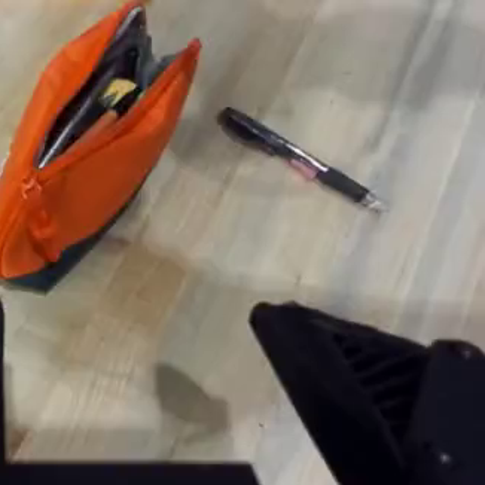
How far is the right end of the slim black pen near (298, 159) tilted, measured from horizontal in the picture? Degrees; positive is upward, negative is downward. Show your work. Ends: right (384, 208); left (219, 114)
Result: -30
